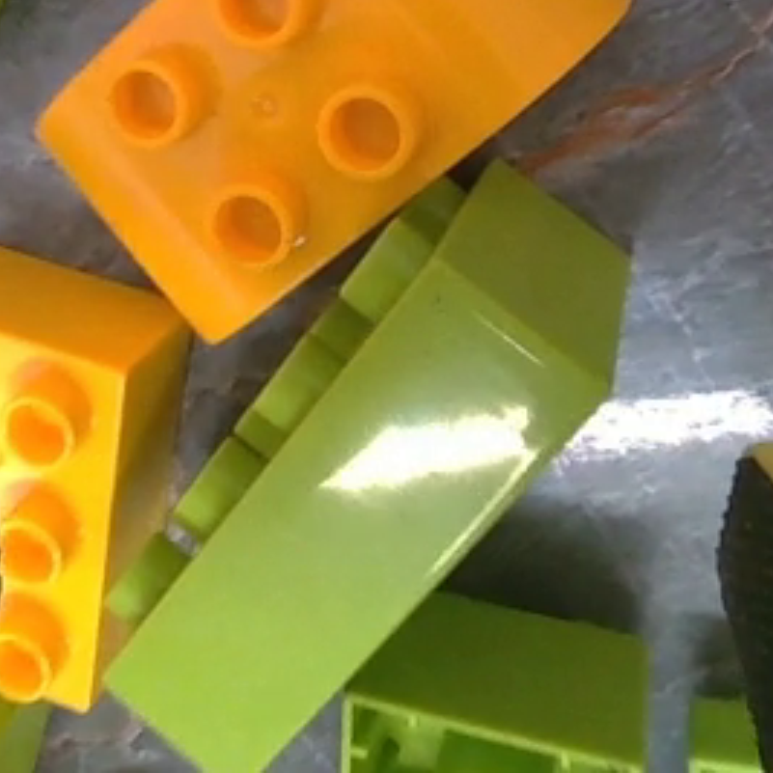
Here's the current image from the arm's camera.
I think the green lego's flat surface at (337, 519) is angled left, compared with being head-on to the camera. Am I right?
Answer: Yes
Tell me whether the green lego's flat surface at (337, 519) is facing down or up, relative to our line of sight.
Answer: Down
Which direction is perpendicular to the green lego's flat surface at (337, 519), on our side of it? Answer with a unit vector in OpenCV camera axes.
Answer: (-0.29, 0.44, -0.85)
